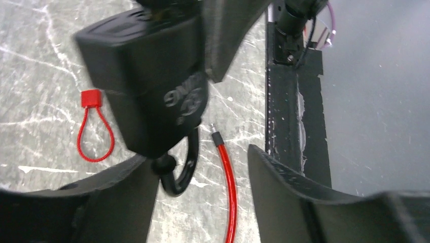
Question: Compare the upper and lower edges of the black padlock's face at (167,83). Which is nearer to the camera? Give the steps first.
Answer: Normal (right, down, forward): x=0.84, y=0.36, z=-0.40
Result: Upper.

